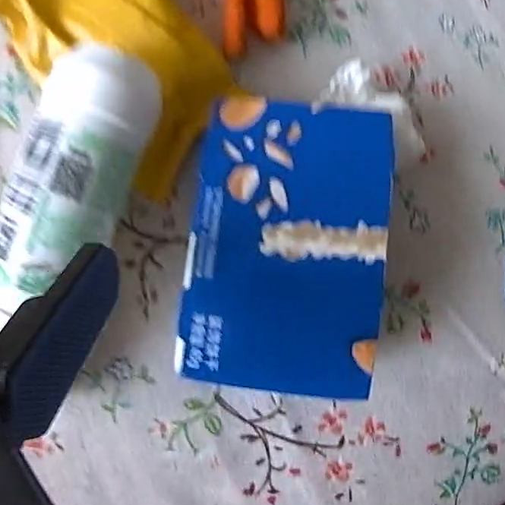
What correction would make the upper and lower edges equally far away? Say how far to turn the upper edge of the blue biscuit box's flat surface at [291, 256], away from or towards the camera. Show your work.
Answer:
Normal (right, down, forward): x=-0.12, y=-0.12, z=-0.99
Result: Turn it towards the camera by 6 deg
